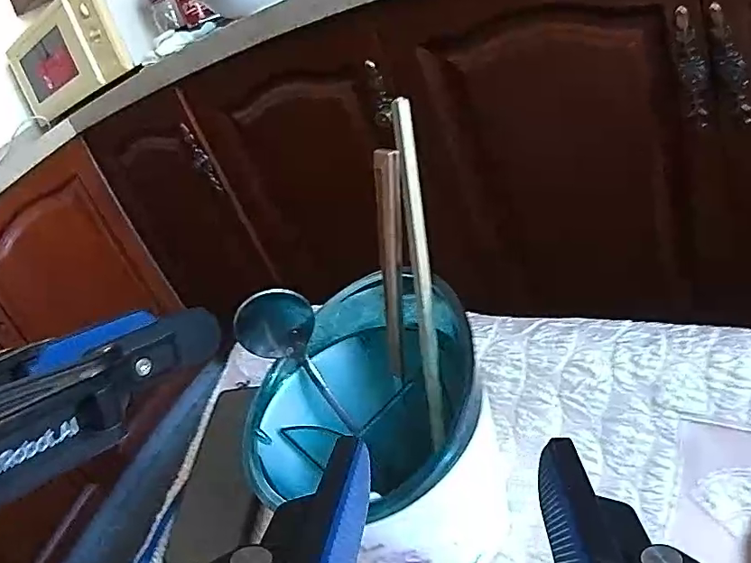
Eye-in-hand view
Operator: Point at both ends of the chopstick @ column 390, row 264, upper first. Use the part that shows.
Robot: column 386, row 149 and column 396, row 378
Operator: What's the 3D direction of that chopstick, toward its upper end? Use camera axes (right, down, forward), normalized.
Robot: x=-0.05, y=-0.91, z=-0.41
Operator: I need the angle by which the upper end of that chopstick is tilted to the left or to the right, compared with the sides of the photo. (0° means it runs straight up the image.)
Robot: to the left by 2 deg
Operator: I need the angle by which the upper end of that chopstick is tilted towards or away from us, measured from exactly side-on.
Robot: towards us by 24 deg
